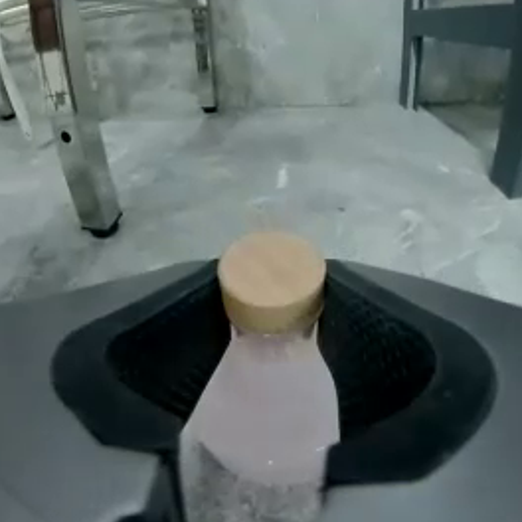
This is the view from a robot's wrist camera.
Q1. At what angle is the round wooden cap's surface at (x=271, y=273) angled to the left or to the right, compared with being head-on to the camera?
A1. left by 1°

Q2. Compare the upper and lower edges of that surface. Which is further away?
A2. upper

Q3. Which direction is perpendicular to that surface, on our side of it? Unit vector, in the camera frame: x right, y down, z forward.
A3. [-0.05, -0.49, -0.87]

